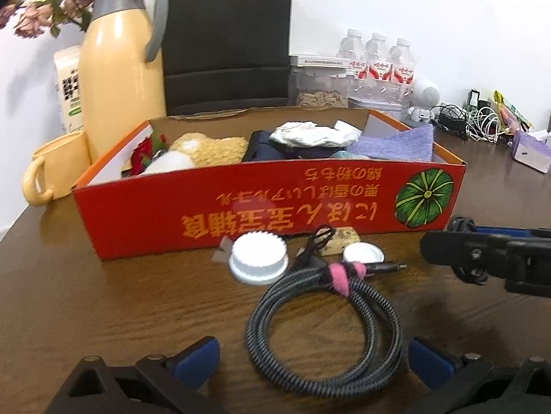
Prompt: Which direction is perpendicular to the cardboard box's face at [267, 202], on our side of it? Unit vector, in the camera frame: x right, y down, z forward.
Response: x=0.12, y=0.53, z=-0.84

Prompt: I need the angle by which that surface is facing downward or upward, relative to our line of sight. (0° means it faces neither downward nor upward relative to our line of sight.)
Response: down by 31 deg

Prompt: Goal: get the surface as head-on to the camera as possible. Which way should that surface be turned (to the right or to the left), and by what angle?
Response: turn it left by 6 deg

